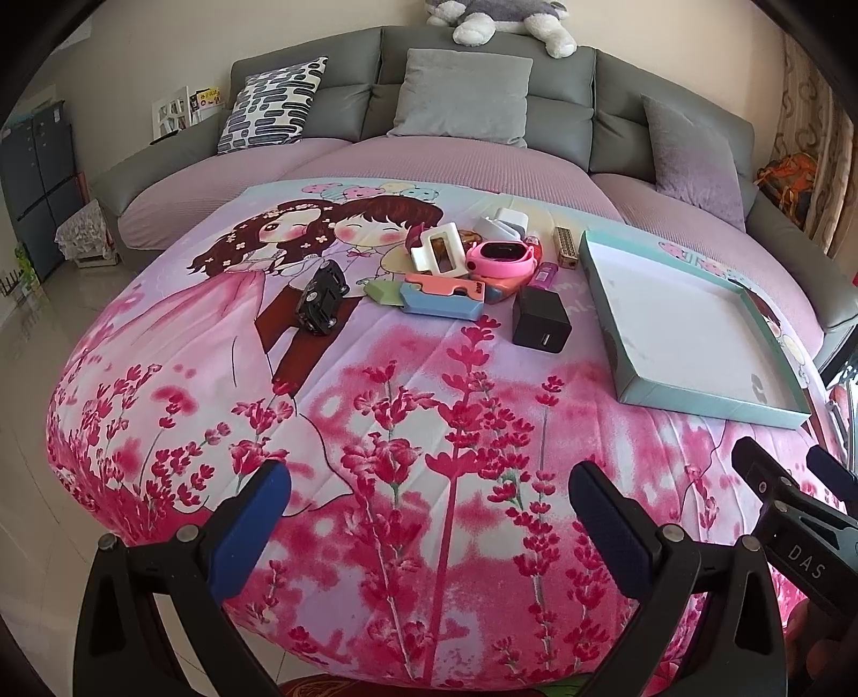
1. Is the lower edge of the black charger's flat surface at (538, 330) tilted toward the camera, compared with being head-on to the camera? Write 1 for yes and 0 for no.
0
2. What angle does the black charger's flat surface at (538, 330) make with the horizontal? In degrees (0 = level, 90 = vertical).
80°
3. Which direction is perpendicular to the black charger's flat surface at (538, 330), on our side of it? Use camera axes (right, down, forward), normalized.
x=-0.16, y=0.56, z=-0.81
